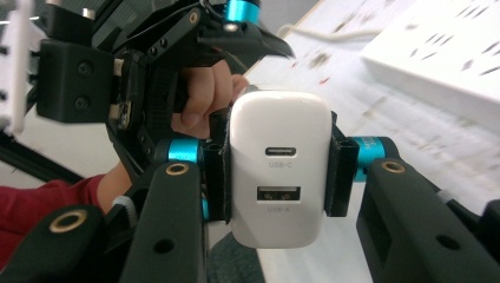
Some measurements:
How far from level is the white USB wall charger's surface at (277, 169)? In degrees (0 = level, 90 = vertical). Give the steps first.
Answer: Normal (right, down, forward): x=-0.04, y=0.19, z=-0.98
Up: x=-0.67, y=-0.58, z=-0.46
Result: 68°
